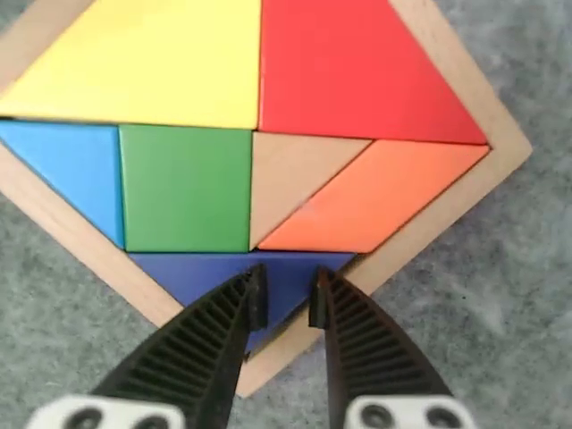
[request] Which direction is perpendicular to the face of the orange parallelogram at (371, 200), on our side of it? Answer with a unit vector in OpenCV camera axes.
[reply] (0.08, 0.24, -0.97)
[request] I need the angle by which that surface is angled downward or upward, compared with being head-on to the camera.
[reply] 13 degrees down
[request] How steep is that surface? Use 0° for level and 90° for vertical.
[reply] 1 degree
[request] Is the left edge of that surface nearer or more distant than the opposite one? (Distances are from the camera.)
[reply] Nearer
